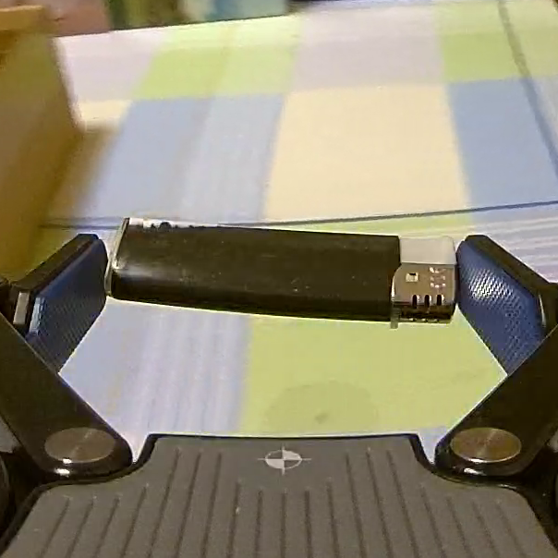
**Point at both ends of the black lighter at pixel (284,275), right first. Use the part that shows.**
(456,286) and (113,256)

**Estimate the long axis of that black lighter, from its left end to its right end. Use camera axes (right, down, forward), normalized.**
[0.99, 0.09, -0.11]

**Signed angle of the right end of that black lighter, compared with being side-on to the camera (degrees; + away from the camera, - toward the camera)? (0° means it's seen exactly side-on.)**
-6

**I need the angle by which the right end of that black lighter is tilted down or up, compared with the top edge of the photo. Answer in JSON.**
{"direction": "down", "degrees": 5}

